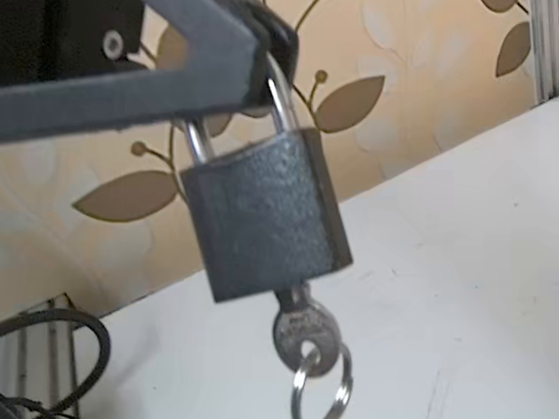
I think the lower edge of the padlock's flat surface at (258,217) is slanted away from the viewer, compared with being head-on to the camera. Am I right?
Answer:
yep
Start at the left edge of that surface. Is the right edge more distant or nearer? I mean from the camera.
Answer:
nearer
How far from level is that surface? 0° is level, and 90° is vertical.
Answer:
65°
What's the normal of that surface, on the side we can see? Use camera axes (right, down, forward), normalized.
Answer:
(-0.42, 0.18, -0.89)
